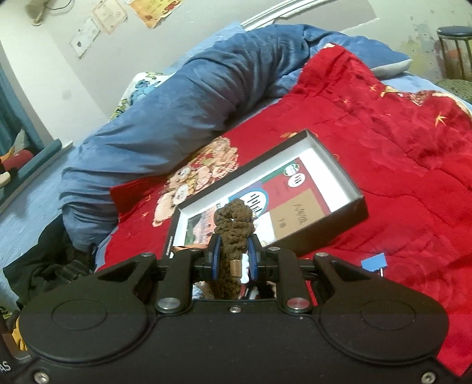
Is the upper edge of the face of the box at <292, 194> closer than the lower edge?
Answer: No
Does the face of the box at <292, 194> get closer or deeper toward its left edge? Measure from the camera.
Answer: Deeper
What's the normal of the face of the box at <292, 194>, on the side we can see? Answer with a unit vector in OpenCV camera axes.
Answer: x=-0.53, y=-0.67, z=-0.51
